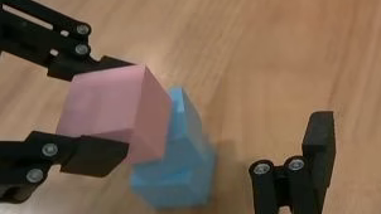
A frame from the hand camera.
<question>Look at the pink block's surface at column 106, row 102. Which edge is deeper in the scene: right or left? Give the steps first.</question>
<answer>Normal (right, down, forward): (-0.33, -0.47, -0.82)
Result: left</answer>
